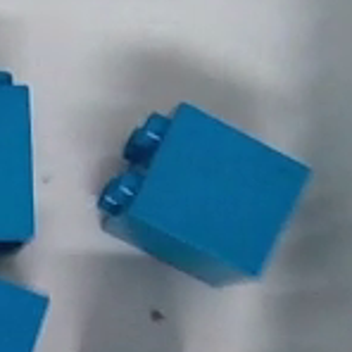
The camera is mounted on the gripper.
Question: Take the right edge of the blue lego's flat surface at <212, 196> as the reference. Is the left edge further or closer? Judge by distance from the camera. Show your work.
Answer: Normal (right, down, forward): x=0.27, y=-0.15, z=-0.95
Result: Closer.

